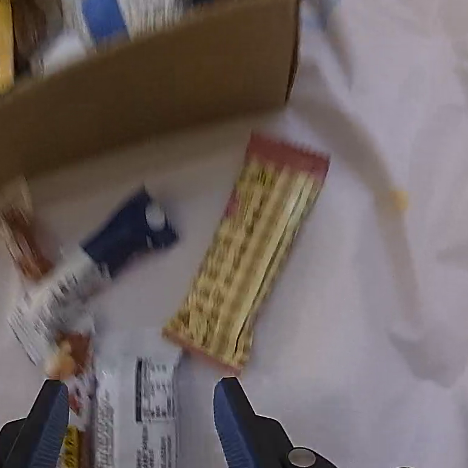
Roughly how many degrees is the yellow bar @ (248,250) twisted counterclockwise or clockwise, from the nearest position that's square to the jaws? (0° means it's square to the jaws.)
clockwise by 25°
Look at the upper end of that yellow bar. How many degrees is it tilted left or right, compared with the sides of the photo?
right by 24°
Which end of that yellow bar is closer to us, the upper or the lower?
lower
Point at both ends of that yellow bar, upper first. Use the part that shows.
(294,141) and (197,357)
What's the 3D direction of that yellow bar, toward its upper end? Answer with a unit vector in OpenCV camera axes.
[0.41, -0.89, 0.18]
